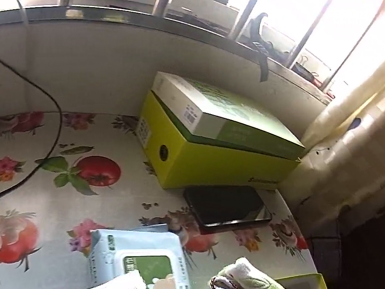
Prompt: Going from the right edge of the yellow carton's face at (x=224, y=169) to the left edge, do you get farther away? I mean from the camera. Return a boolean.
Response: false

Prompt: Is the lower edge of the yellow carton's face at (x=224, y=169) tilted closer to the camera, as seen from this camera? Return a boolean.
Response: false

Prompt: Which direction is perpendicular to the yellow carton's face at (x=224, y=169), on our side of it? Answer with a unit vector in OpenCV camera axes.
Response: x=0.39, y=0.66, z=-0.64

